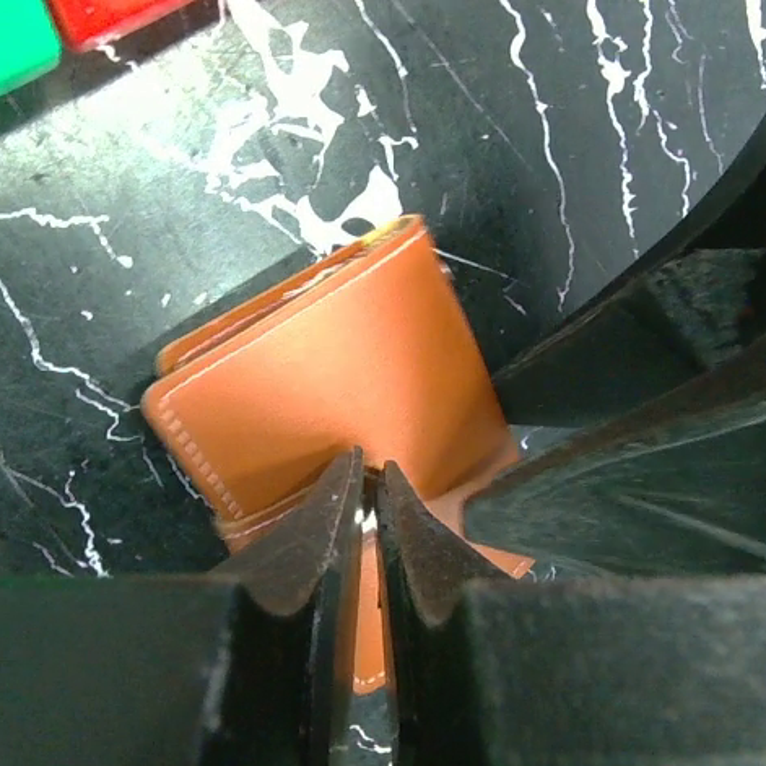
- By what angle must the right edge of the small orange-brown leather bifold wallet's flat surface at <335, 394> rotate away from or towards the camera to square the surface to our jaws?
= Turn it towards the camera by 27°
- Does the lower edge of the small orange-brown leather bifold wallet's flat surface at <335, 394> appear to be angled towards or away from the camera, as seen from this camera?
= Away
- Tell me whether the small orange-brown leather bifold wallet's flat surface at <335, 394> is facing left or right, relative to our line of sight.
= Right
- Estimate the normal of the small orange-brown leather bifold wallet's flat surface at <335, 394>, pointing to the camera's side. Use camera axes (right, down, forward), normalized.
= x=0.45, y=0.19, z=-0.87
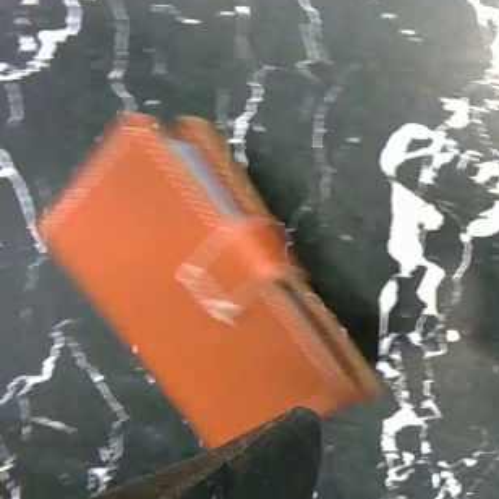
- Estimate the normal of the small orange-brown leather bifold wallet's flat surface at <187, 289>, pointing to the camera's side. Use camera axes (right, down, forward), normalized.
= x=-0.60, y=0.24, z=-0.77
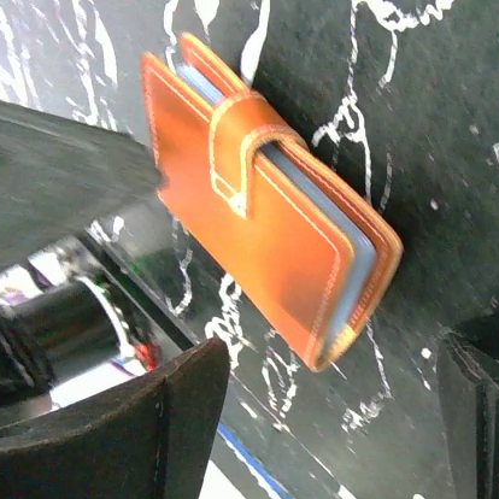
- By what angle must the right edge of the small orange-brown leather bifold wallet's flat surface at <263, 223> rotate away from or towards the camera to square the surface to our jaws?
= Turn it away from the camera by 45°
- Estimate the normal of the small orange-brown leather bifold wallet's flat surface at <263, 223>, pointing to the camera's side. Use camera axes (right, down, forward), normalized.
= x=-0.81, y=0.40, z=-0.43
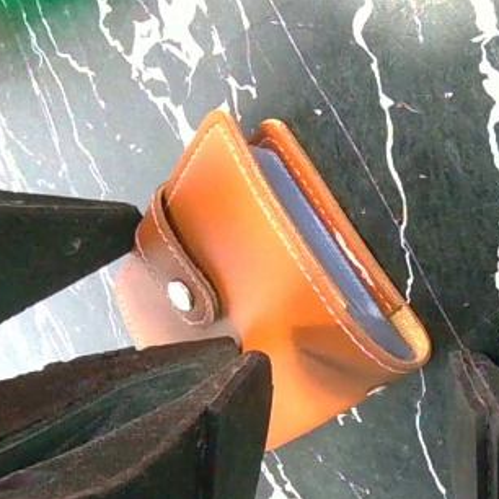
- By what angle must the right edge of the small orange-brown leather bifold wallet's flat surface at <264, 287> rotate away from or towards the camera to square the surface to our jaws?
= Turn it away from the camera by 38°
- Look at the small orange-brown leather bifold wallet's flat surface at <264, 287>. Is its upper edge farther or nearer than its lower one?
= Nearer
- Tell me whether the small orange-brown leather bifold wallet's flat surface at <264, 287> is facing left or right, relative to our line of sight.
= Left
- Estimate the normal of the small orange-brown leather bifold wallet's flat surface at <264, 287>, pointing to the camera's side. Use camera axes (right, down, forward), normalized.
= x=-0.74, y=0.32, z=-0.60
